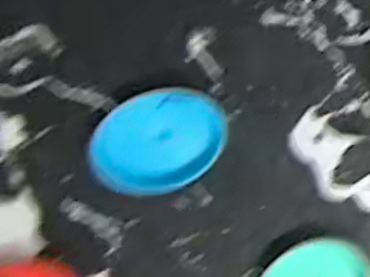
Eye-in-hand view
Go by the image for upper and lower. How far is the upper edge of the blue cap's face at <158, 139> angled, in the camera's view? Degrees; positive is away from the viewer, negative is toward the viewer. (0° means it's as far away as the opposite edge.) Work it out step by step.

Normal (right, down, forward): (-0.10, 0.12, -0.99)
Result: -7

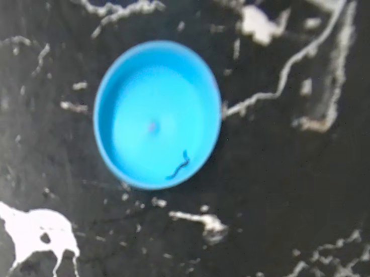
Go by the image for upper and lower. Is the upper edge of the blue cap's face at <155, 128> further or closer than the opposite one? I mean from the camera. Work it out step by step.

Normal (right, down, forward): (0.17, -0.18, -0.97)
Result: further

